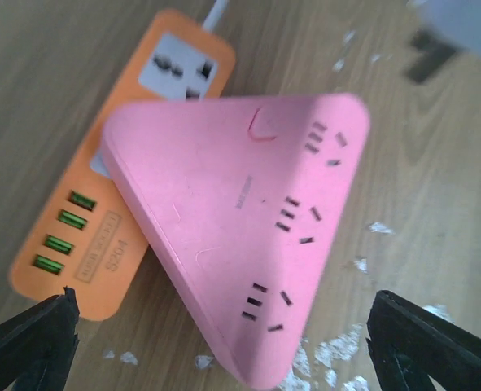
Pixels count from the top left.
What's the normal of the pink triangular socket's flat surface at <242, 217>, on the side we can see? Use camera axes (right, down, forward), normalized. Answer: x=0.41, y=-0.11, z=-0.91
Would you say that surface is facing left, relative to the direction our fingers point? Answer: nope
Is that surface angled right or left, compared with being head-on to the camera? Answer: right
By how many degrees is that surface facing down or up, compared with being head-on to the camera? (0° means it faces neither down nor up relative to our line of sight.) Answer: 3° up
